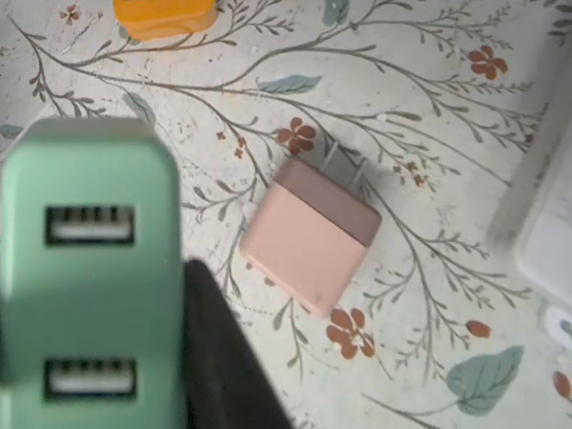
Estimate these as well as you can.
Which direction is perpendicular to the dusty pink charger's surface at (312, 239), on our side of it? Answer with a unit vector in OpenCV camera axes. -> x=0.07, y=0.08, z=-0.99
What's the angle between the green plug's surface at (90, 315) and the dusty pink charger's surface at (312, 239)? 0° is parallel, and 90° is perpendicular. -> 14°
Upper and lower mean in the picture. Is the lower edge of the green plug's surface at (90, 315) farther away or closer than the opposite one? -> farther away
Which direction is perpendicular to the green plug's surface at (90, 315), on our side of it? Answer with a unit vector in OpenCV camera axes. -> x=0.27, y=0.19, z=-0.94
